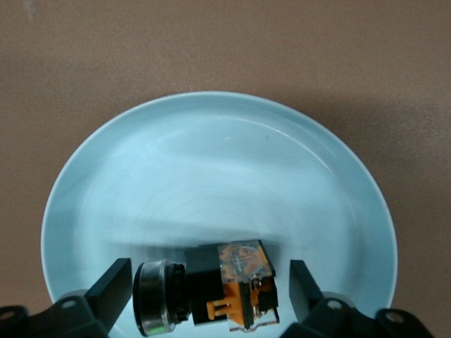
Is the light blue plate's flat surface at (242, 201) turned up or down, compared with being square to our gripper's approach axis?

Down

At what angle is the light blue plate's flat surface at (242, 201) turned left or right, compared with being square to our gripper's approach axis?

6° left

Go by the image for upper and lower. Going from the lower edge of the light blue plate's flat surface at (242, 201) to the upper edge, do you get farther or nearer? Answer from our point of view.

Nearer

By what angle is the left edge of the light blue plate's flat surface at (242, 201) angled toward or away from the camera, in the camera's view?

3° away from the camera

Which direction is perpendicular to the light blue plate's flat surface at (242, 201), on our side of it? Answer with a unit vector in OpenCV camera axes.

[-0.10, 0.24, -0.97]

